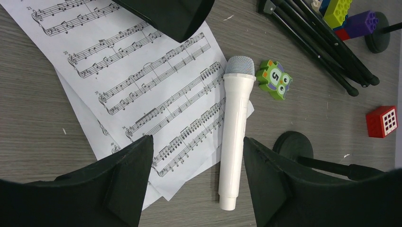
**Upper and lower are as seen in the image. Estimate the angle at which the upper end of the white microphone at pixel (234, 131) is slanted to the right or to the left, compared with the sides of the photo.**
5° to the right

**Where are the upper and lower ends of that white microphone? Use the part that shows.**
(241, 56) and (226, 210)

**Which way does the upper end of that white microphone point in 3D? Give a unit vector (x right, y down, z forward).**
[0.08, -1.00, -0.04]

